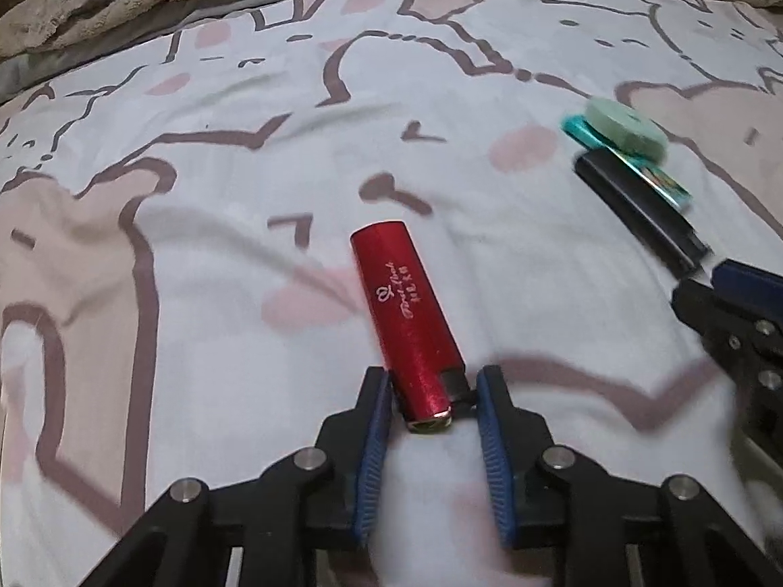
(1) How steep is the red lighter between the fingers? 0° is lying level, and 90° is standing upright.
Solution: 1 degree
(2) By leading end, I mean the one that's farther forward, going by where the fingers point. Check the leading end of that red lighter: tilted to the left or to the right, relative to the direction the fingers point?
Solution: Left
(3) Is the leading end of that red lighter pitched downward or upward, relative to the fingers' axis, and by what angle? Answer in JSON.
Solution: {"direction": "up", "degrees": 36}
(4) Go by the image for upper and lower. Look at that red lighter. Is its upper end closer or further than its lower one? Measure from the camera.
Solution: Further
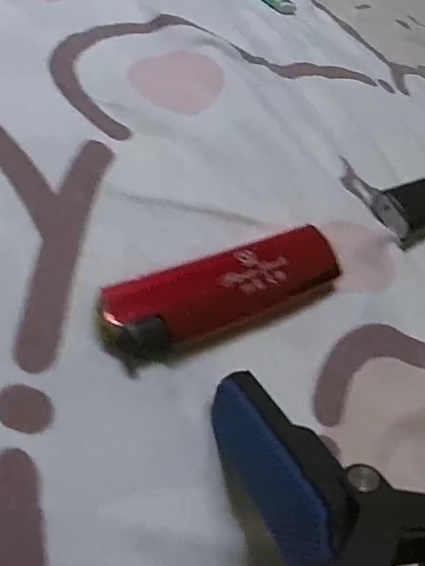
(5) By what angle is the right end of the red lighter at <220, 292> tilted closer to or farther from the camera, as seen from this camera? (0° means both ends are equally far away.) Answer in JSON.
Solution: {"direction": "farther", "degrees": 36}
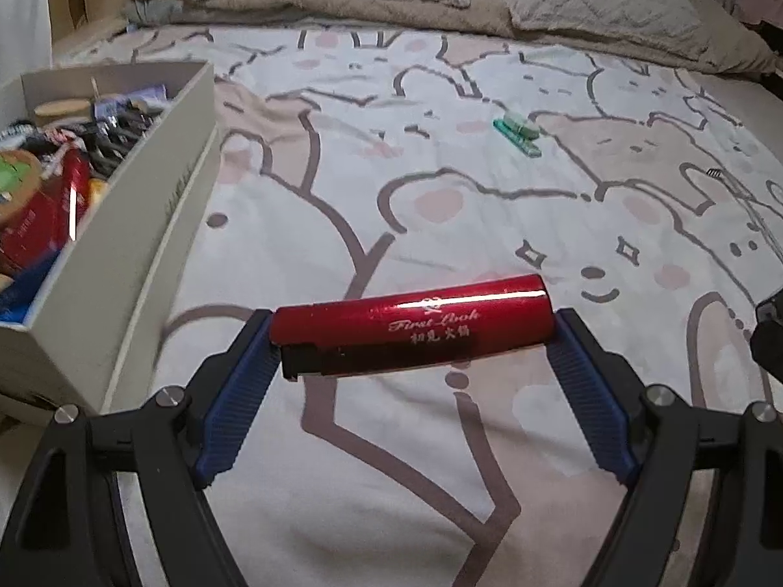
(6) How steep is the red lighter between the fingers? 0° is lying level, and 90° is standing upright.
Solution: 8 degrees
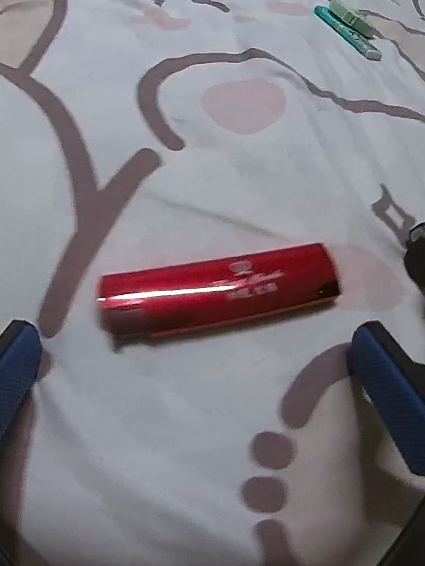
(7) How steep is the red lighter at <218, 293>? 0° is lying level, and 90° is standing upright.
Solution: 1 degree
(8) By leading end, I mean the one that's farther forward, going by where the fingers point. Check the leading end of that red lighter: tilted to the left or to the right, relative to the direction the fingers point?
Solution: Right
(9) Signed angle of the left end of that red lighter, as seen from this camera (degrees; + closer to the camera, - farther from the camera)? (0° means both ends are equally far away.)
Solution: 17
